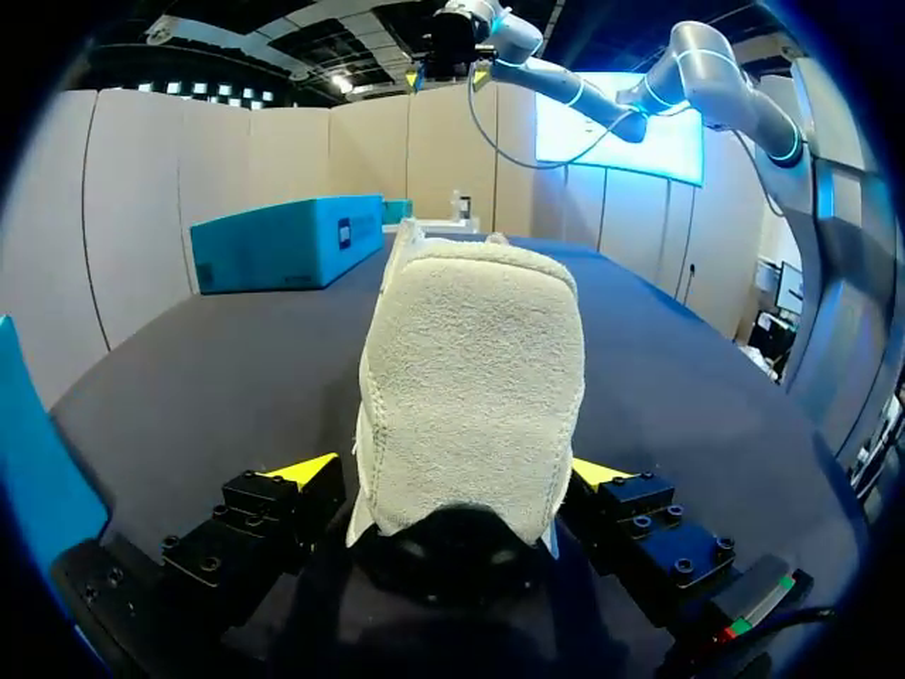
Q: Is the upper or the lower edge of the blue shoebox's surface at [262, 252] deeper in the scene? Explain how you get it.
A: Normal (right, down, forward): [-0.04, 0.49, -0.87]
Result: The lower edge.
